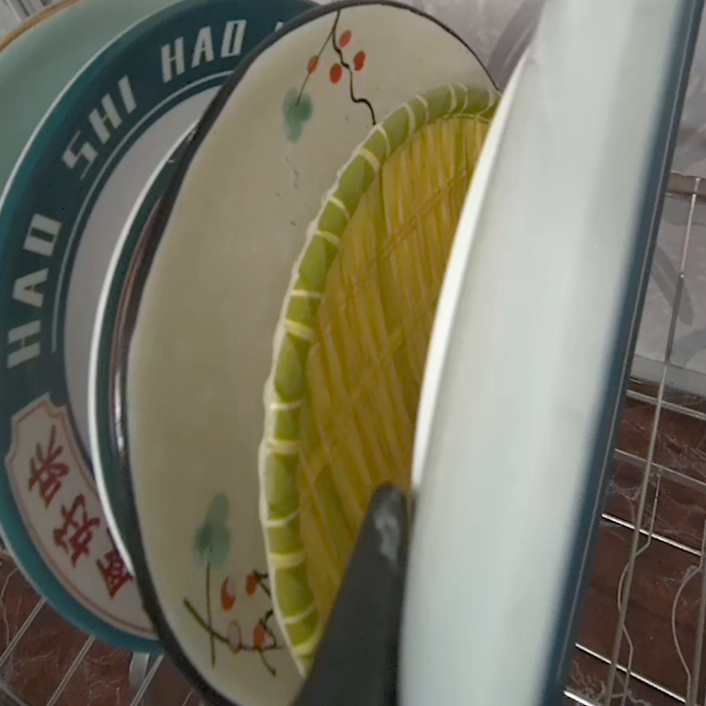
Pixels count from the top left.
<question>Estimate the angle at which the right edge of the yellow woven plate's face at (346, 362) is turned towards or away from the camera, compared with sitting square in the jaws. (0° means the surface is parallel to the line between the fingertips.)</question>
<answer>60 deg away</answer>
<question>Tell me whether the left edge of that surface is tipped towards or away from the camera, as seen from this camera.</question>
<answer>Towards</answer>
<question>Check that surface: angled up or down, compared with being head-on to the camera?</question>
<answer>Down</answer>
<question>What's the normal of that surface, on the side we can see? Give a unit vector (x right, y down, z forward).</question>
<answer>(0.82, 0.14, -0.56)</answer>
